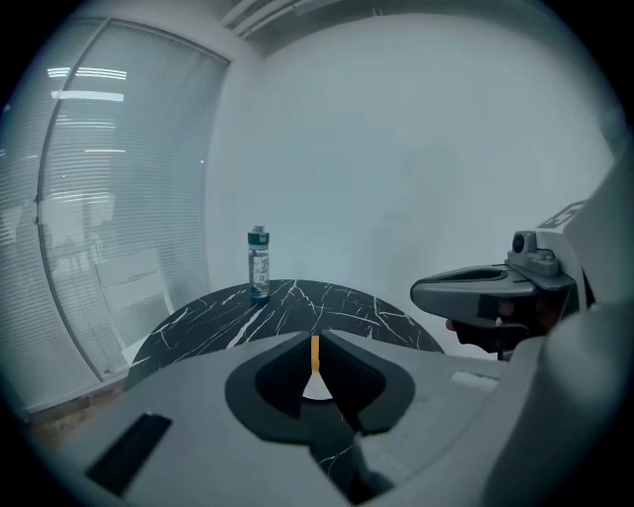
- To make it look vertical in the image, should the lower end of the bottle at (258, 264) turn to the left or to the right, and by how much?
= Turn it 2 degrees left
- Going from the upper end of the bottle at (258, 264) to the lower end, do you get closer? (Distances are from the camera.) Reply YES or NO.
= NO
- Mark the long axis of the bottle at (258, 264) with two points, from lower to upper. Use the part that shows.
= (260, 302) and (258, 226)
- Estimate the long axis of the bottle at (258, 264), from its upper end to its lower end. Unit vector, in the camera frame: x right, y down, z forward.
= x=-0.08, y=0.96, z=0.25
